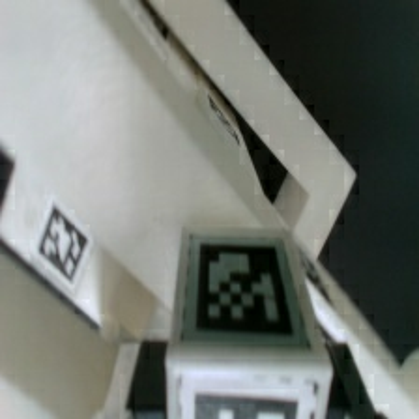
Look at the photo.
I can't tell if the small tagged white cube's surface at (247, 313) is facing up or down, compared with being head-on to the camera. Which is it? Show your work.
Normal (right, down, forward): [0.02, -0.86, -0.51]
Result: Up.
